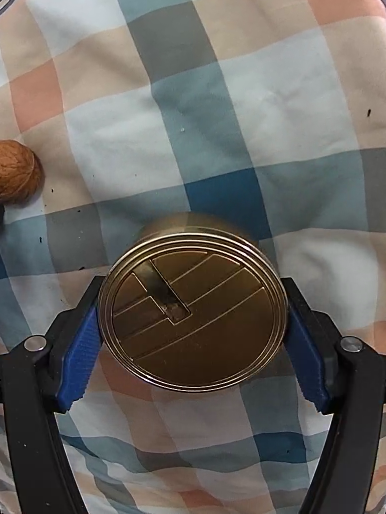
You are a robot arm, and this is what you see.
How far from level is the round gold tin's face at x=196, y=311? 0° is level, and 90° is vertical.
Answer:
8°.
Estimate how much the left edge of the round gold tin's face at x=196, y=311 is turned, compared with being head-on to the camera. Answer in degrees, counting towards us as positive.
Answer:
-2
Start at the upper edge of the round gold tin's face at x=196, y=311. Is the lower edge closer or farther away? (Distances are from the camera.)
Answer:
Farther away.
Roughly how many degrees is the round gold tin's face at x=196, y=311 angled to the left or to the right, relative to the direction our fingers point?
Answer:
Left by 3°.
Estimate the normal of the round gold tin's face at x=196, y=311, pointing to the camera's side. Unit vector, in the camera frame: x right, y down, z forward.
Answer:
(-0.04, 0.27, -0.96)
